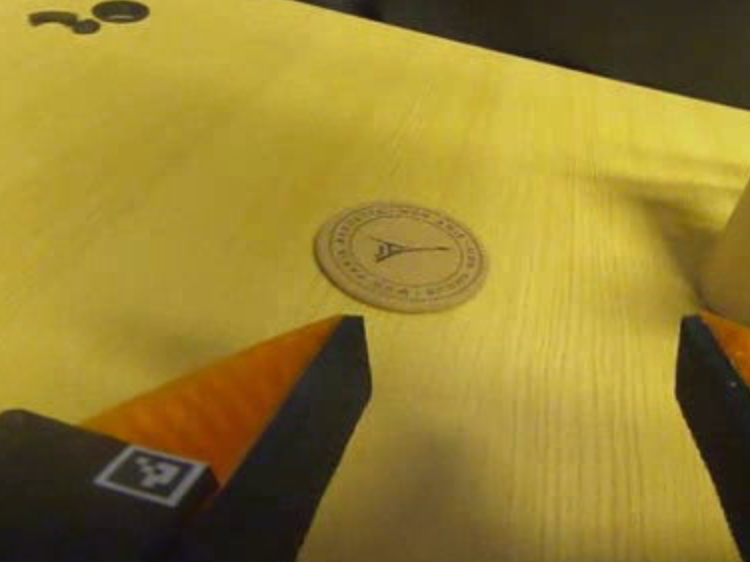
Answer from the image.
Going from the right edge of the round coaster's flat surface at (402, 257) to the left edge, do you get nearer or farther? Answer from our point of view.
nearer
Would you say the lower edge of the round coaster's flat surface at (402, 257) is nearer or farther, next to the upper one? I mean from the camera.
nearer
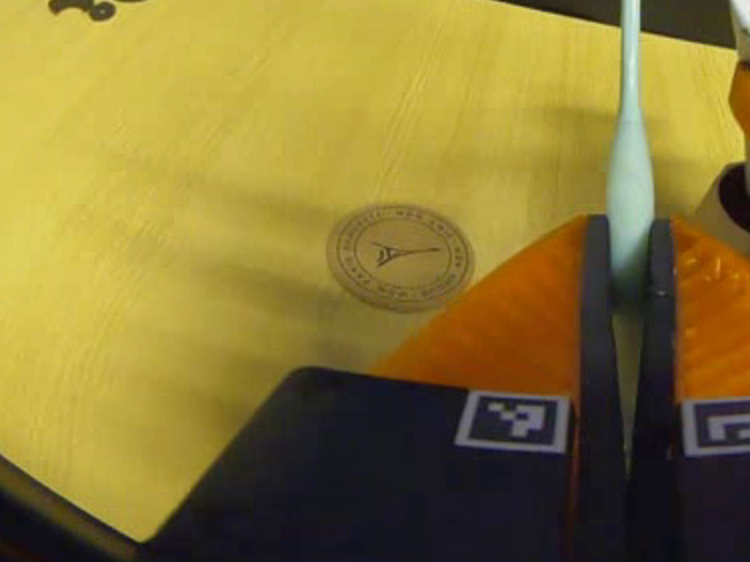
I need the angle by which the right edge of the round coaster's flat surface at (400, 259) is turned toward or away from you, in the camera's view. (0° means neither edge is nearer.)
3° away
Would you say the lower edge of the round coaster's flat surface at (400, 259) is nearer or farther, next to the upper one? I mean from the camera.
nearer
